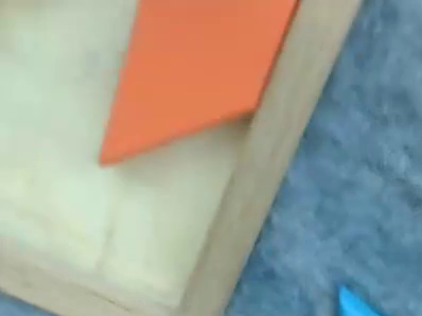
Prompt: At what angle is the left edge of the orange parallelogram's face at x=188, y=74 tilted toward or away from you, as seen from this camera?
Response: away by 17 deg

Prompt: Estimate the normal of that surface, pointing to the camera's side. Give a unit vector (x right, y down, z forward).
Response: (-0.25, 0.21, -0.94)

